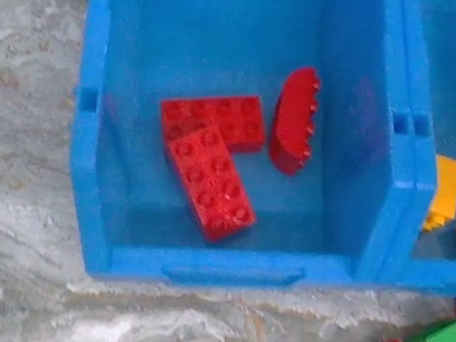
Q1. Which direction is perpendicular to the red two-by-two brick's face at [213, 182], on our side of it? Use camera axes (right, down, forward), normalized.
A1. [0.19, -0.07, -0.98]

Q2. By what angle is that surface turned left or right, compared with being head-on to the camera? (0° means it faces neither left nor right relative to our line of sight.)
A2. 10° right

